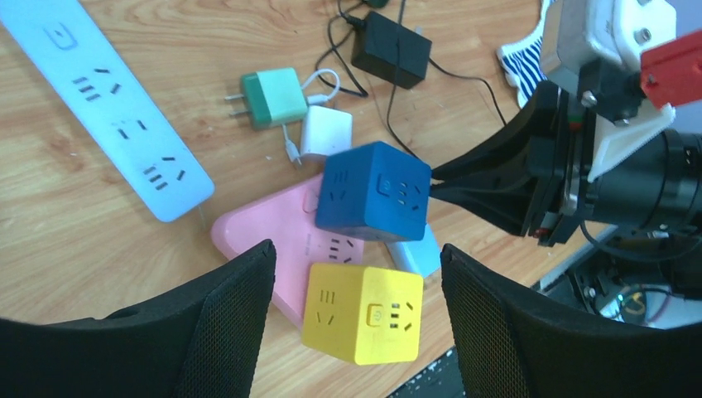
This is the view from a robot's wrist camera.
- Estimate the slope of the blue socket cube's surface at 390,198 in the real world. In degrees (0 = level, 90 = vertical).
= 12°
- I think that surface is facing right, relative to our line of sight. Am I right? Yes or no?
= yes
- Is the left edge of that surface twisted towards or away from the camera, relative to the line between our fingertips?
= towards
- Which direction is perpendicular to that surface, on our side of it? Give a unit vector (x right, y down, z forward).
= x=0.60, y=-0.09, z=-0.80
